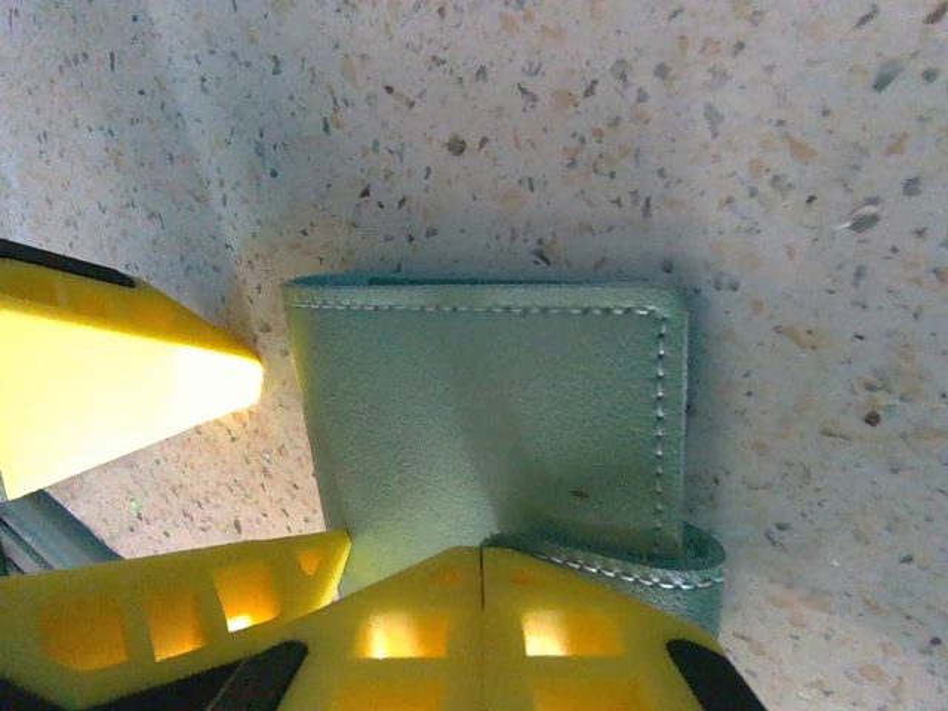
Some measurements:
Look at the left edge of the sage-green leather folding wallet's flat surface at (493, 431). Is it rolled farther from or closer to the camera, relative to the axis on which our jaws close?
Farther from the camera.
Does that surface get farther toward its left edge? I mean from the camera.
Yep.
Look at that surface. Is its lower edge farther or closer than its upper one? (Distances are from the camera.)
Farther.
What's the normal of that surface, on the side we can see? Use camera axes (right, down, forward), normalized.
[-0.46, 0.27, -0.84]
